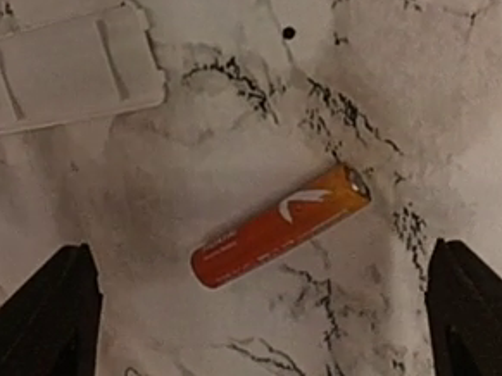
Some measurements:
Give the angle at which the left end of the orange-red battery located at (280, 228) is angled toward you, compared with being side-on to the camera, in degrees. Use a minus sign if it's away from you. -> -26
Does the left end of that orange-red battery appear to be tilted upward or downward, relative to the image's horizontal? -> downward
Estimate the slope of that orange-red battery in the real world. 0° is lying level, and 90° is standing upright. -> 1°
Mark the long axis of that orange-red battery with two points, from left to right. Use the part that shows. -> (195, 274) and (362, 178)
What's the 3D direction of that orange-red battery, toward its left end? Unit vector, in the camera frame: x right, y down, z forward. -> (-0.76, 0.48, 0.44)
